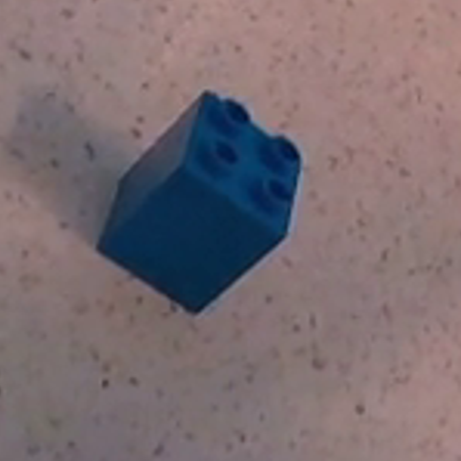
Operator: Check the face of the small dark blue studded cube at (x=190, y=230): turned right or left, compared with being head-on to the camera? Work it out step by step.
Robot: Normal (right, down, forward): [-0.17, 0.64, -0.75]
Result: Left.
